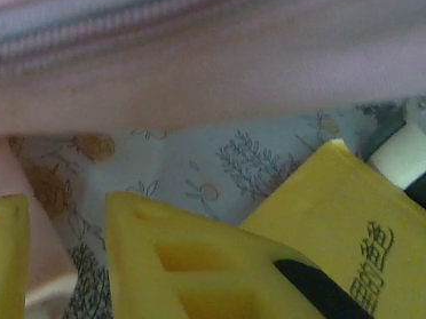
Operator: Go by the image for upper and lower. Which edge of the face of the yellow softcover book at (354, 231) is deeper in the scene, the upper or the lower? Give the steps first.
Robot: Normal (right, down, forward): x=0.38, y=-0.55, z=-0.75
Result: The upper edge.
